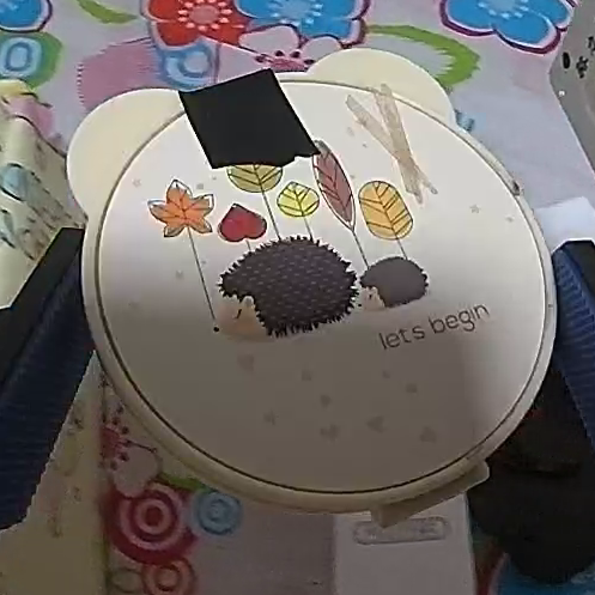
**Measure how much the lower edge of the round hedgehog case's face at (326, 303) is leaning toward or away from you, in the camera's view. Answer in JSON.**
{"direction": "toward", "degrees": 22}

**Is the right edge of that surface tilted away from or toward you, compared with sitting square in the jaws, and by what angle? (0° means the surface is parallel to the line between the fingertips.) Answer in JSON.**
{"direction": "away", "degrees": 10}

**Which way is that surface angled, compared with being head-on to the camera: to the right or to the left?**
right

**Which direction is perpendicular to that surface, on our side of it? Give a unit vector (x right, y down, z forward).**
[0.16, -0.37, -0.92]

